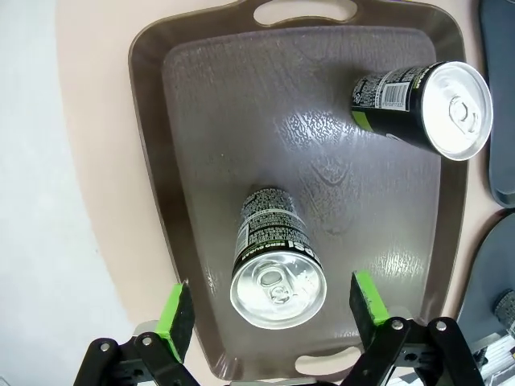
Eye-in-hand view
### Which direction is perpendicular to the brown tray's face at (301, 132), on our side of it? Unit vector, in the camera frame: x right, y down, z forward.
(0.01, 0.32, -0.95)

